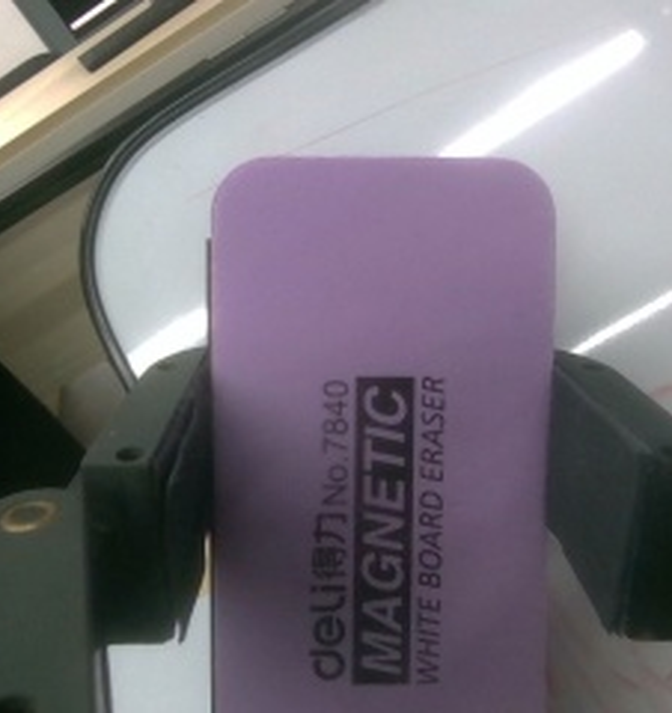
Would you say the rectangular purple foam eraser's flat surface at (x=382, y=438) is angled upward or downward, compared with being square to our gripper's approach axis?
Up

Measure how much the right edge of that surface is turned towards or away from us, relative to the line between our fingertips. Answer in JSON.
{"direction": "towards", "degrees": 1}

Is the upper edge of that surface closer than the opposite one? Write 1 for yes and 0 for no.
1

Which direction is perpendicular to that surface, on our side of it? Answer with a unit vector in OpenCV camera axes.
x=0.01, y=0.11, z=-0.99

